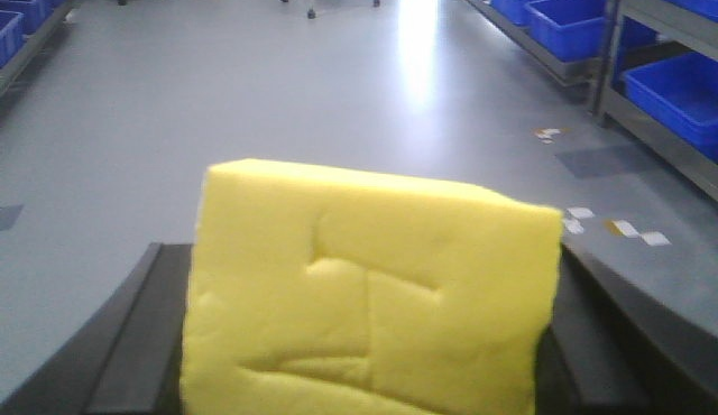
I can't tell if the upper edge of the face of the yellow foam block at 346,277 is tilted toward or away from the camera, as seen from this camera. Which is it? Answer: Toward
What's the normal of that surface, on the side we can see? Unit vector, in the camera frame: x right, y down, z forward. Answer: (0.02, 0.12, -0.99)
